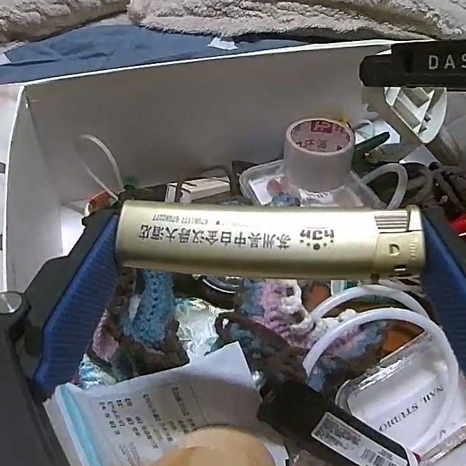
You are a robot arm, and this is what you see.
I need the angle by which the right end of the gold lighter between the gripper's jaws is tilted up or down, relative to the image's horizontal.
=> down by 2°
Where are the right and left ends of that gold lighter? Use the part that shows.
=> <425, 243> and <117, 231>
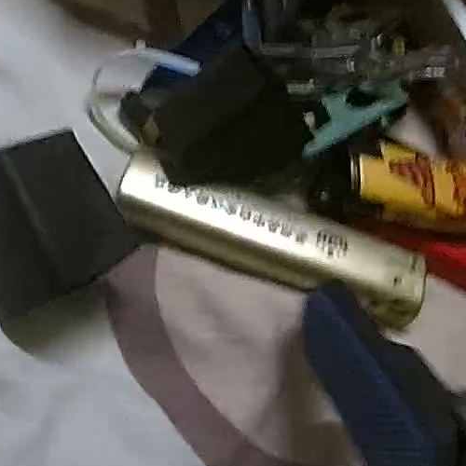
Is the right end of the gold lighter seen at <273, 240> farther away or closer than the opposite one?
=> farther away
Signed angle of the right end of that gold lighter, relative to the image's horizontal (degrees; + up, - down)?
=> -18
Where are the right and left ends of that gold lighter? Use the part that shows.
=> <428, 287> and <118, 189>
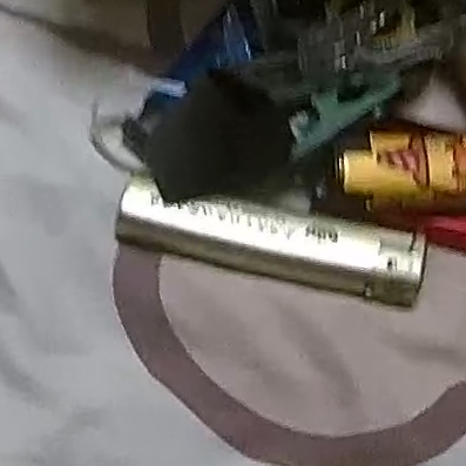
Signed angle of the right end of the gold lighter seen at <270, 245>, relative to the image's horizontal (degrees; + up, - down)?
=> -10
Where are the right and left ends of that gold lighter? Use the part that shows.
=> <424, 269> and <117, 213>
